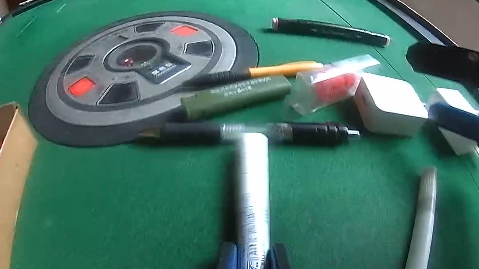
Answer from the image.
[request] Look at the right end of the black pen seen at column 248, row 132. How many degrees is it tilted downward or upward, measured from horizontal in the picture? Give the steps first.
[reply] Ends: right column 359, row 135; left column 137, row 134
Result: 0°
